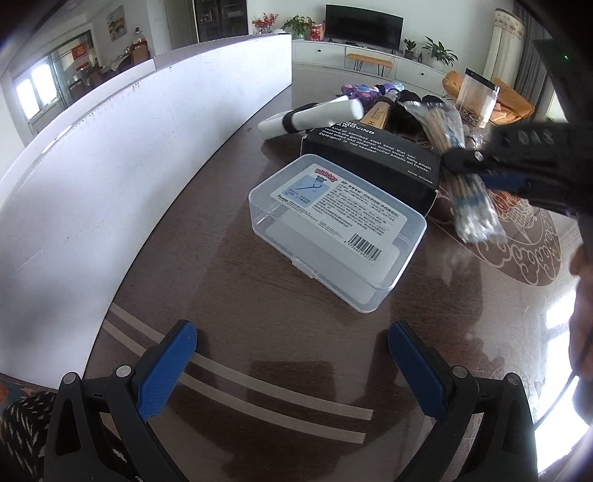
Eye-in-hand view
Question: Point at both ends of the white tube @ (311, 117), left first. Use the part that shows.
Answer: (259, 131) and (363, 108)

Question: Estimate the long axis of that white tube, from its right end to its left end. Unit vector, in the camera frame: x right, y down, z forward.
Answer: x=-0.74, y=-0.15, z=0.66

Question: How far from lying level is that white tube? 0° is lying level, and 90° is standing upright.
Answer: 28°

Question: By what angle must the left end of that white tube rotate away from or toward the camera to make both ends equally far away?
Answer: turn it 39° toward the camera

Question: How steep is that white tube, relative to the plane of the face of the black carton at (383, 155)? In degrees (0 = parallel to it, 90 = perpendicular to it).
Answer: 27°

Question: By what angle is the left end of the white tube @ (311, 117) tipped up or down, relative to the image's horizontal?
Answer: 13° down

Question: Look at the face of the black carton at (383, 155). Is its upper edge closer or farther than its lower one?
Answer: farther

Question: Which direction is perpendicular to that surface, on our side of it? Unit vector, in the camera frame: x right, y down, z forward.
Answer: x=0.00, y=-0.57, z=-0.82

